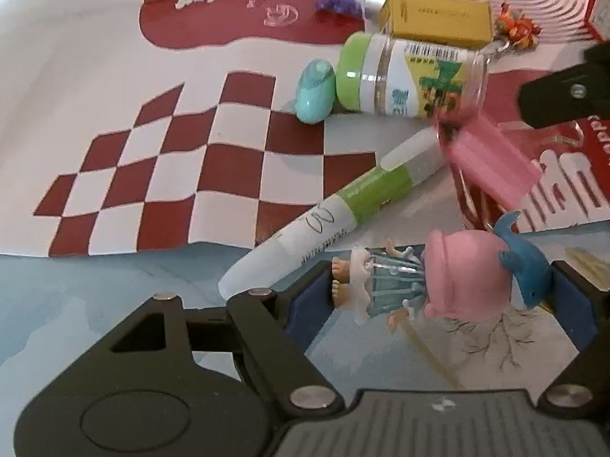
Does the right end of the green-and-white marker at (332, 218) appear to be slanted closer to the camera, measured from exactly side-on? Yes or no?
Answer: no
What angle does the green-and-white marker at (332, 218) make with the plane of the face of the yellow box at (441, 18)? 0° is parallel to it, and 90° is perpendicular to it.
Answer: 9°
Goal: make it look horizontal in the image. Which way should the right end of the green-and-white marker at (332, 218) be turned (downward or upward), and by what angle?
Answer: turn it down by 35°
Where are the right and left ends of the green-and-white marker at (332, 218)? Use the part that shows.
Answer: (443, 140) and (222, 296)
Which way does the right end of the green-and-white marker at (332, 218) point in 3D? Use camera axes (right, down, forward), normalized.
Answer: (0.80, -0.56, 0.20)
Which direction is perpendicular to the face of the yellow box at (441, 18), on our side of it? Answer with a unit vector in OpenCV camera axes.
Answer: (0.08, 0.04, -1.00)
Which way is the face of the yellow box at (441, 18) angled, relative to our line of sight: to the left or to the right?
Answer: right
